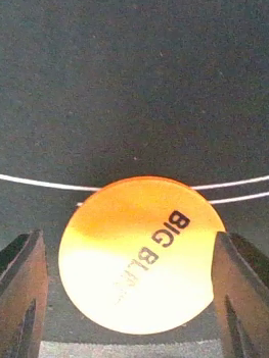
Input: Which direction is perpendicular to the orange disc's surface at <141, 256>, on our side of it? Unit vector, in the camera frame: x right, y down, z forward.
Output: [0.05, 0.32, -0.94]
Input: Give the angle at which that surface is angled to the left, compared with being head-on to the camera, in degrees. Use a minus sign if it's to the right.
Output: -4
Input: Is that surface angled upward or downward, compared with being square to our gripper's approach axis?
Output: Up
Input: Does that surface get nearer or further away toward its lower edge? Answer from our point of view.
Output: Further away
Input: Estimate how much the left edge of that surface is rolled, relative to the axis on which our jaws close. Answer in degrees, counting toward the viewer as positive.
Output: 2
